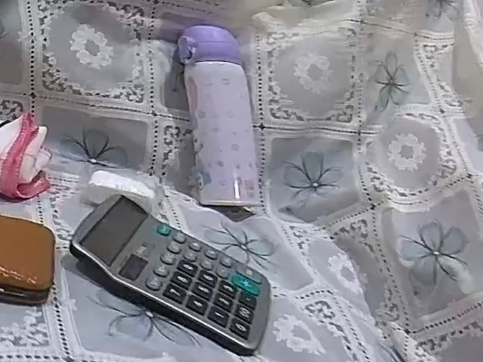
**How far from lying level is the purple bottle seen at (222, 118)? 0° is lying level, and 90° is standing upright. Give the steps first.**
Ends: upper (205, 25); lower (232, 213)
Axis, lower to upper (right, down, forward): [-0.03, -1.00, 0.06]
Up: [0.39, -0.86, -0.34]
Result: 55°.

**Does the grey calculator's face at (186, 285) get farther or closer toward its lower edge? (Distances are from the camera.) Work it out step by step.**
Normal (right, down, forward): [0.41, -0.85, -0.32]
Result: Closer.

